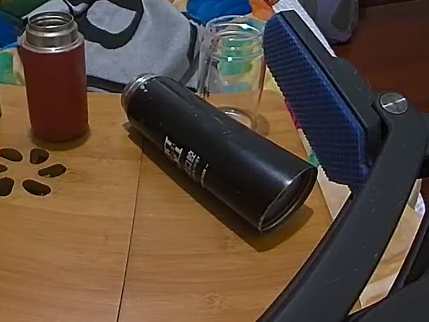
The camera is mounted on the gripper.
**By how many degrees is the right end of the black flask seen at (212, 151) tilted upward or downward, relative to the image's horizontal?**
36° down

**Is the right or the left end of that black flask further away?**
left

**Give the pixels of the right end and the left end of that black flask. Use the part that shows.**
(298, 209) and (127, 86)

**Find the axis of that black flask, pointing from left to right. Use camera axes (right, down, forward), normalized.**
[0.66, 0.54, -0.52]

